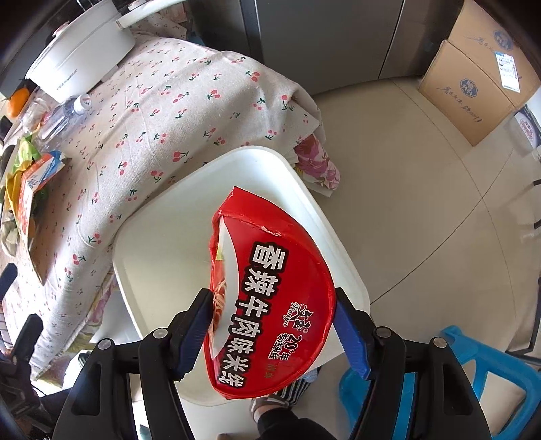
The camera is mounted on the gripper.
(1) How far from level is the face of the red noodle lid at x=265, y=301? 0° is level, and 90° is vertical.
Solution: 16 deg.
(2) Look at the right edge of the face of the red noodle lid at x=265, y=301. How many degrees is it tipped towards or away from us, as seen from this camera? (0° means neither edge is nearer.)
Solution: 0 deg.
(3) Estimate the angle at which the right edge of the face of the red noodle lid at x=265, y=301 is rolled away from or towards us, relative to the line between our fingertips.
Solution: Away from us by 2 deg.
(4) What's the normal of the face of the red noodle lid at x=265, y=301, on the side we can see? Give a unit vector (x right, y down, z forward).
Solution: x=0.02, y=0.02, z=-1.00
